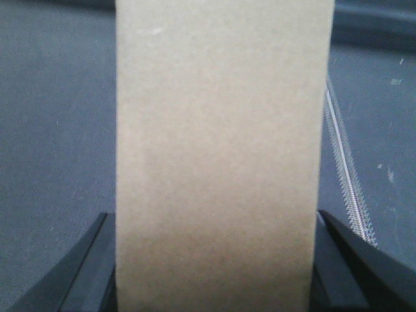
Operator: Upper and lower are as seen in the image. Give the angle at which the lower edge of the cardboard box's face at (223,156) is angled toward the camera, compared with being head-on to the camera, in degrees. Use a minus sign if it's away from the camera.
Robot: -6
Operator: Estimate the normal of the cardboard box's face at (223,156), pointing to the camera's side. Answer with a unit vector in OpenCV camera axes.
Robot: (-0.01, 0.11, -0.99)
